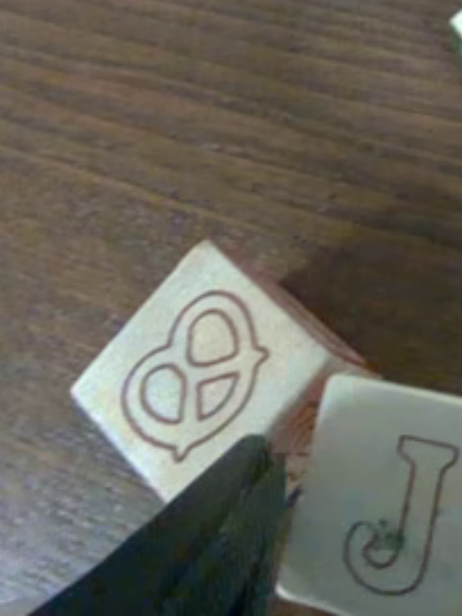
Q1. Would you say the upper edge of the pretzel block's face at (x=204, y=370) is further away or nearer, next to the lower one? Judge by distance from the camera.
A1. further away

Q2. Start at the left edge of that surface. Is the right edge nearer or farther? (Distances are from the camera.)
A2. nearer

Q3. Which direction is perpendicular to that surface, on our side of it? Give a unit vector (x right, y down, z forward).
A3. x=-0.43, y=-0.22, z=-0.87

